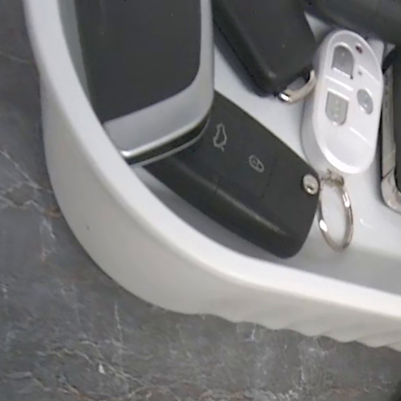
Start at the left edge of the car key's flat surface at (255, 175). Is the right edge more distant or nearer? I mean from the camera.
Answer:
more distant
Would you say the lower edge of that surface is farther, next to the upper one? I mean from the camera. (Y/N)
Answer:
N
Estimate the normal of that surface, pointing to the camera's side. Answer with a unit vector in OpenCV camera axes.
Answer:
(0.38, -0.43, -0.82)
